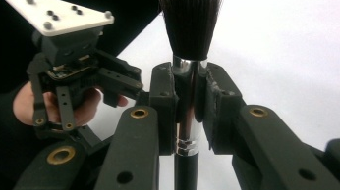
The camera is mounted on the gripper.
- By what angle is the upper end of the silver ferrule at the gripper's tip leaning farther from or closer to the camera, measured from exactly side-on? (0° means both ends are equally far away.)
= 23 degrees closer to the camera.
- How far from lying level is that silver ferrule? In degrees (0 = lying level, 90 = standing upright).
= 47 degrees.
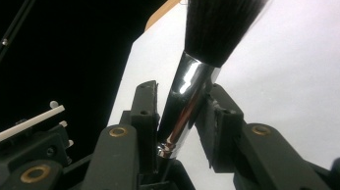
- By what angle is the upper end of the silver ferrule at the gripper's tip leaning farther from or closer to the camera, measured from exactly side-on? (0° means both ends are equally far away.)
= 19 degrees closer to the camera.
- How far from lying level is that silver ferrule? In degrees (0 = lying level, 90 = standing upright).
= 14 degrees.
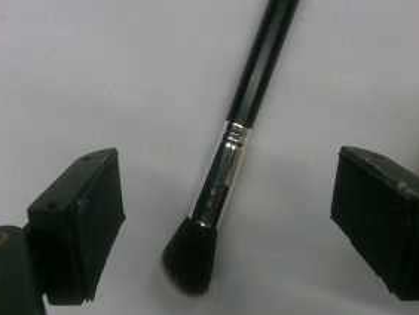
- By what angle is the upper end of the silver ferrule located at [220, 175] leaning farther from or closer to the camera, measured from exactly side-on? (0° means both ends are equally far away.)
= 4 degrees closer to the camera.
